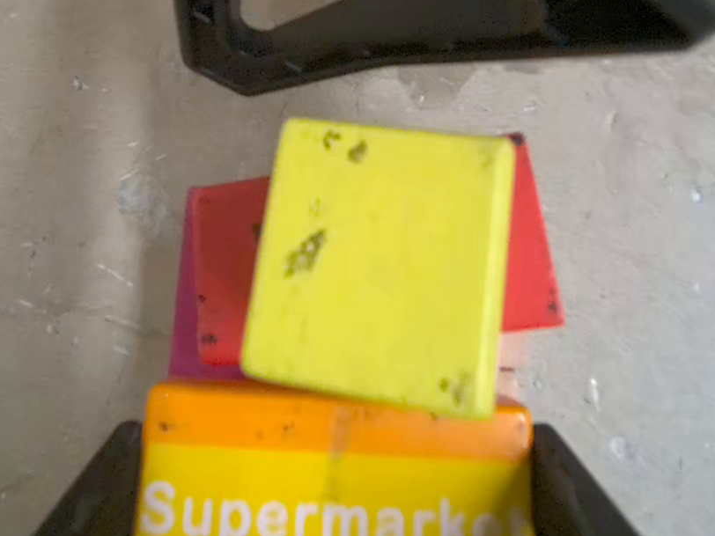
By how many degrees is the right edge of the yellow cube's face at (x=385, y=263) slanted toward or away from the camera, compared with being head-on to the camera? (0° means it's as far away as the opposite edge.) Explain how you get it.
Normal (right, down, forward): [-0.18, -0.06, -0.98]
Result: 8 deg toward the camera
